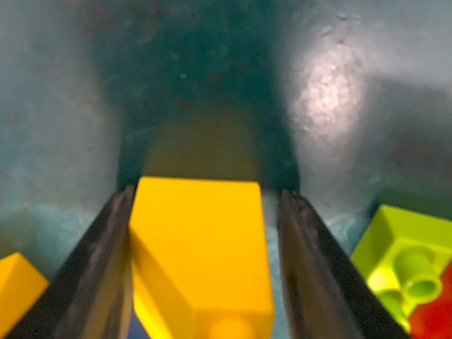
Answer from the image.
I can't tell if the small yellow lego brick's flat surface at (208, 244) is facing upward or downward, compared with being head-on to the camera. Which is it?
up
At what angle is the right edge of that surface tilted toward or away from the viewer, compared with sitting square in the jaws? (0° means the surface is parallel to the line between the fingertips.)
2 deg away
